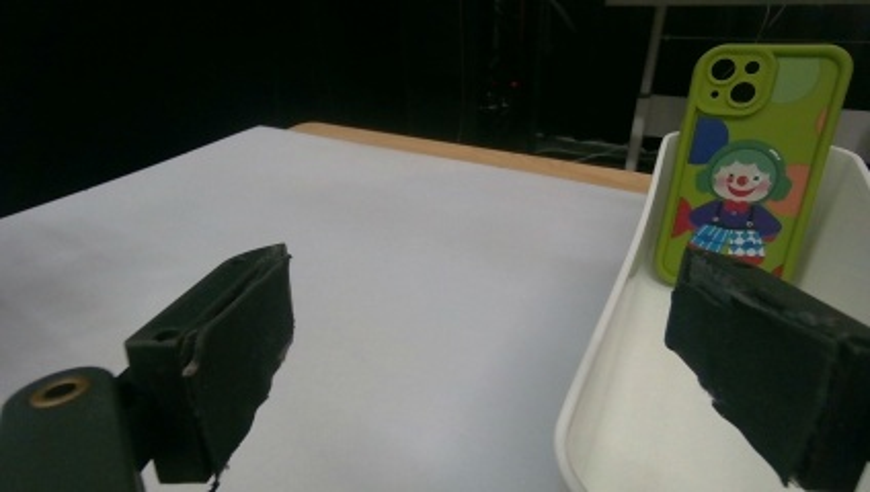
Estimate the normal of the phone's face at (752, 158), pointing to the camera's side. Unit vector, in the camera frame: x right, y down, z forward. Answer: x=-0.44, y=0.17, z=-0.88
